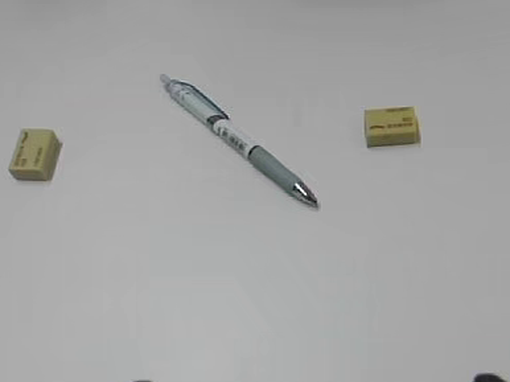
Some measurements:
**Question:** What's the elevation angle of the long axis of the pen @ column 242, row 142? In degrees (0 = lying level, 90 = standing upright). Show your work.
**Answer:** Ends: right column 317, row 206; left column 162, row 74
Axis, left to right (right, down, forward): (0.65, 0.57, -0.51)
Up: (-0.13, -0.58, -0.80)
Result: 0°

